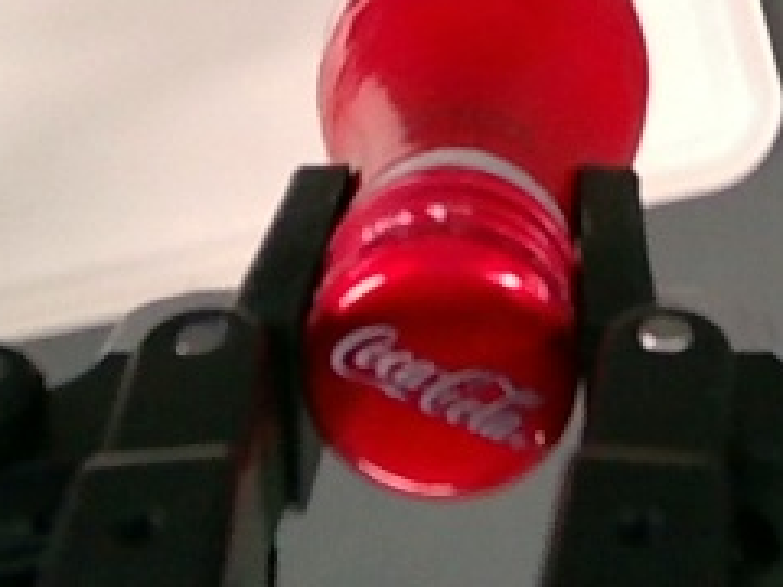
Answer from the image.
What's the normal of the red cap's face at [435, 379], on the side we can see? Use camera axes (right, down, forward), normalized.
[-0.06, 0.57, -0.82]

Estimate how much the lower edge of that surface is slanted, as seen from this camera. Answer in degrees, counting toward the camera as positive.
-38

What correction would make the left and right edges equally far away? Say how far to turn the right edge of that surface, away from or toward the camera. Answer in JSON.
{"turn": "away", "degrees": 2}

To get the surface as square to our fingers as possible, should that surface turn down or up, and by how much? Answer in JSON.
{"turn": "up", "degrees": 6}

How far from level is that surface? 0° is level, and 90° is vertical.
4°

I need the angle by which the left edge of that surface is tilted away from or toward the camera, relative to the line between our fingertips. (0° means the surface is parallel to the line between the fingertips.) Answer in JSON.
{"direction": "toward", "degrees": 2}

